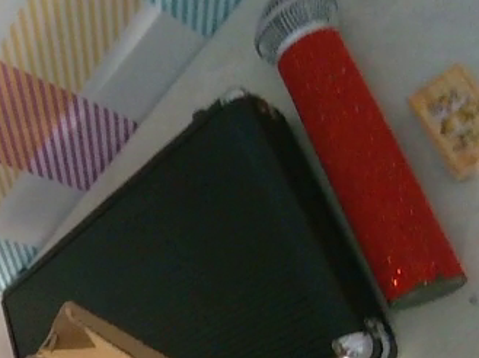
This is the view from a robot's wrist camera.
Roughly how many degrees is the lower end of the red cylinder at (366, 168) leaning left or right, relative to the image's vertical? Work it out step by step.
Ends: lower (431, 299); upper (301, 37)
Result: right by 26 degrees
